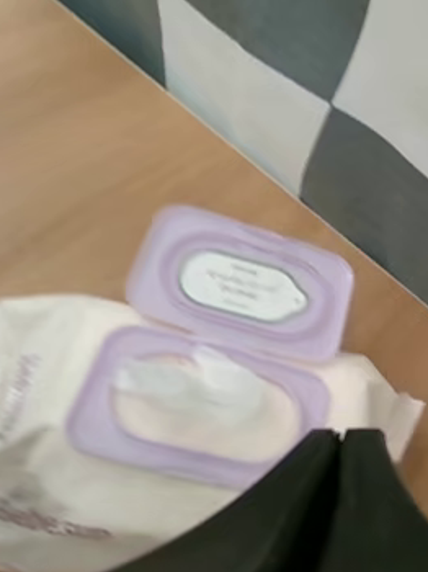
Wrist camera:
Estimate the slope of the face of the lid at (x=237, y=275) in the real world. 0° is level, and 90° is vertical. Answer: 5°
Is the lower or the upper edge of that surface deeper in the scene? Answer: upper
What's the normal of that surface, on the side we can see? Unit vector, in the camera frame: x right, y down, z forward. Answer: [0.10, -0.46, -0.88]
